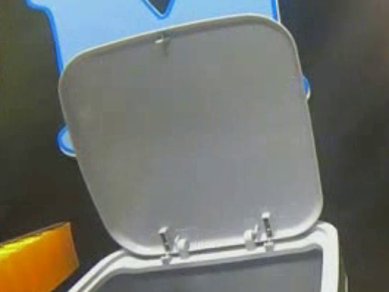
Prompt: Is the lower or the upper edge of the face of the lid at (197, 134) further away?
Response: lower

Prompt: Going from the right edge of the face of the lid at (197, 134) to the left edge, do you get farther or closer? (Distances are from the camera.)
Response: farther

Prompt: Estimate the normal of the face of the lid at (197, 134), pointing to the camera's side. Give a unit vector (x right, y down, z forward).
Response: (-0.21, 0.24, -0.95)

